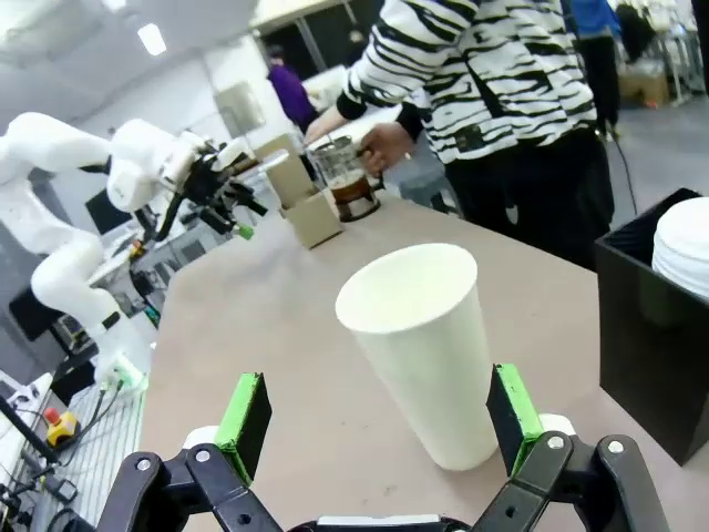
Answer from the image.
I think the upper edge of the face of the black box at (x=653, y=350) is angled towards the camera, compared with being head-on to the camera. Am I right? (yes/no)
Yes.
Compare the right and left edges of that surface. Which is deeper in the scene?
Left.
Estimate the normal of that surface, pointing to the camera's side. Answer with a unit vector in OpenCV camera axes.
[-0.90, 0.44, -0.04]
